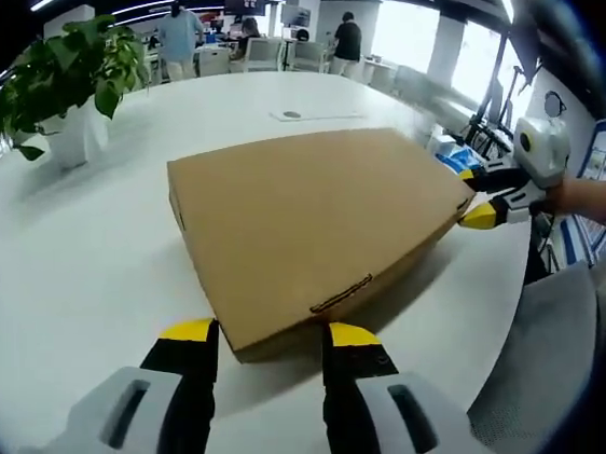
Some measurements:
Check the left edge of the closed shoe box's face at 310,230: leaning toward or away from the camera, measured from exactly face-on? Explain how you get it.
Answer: Normal (right, down, forward): [0.16, -0.65, -0.75]
Result: Toward.
